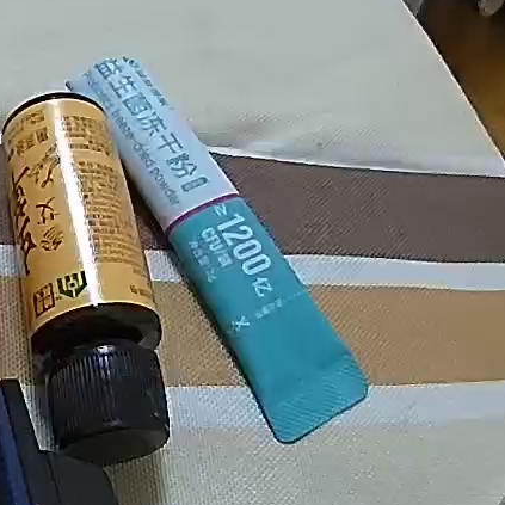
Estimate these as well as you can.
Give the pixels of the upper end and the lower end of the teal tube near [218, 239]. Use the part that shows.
[97, 60] and [326, 425]
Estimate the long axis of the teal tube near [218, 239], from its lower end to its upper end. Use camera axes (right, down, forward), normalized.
x=-0.53, y=-0.80, z=0.28
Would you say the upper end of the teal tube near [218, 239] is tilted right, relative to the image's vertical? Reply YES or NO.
NO
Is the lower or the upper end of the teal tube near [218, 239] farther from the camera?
upper
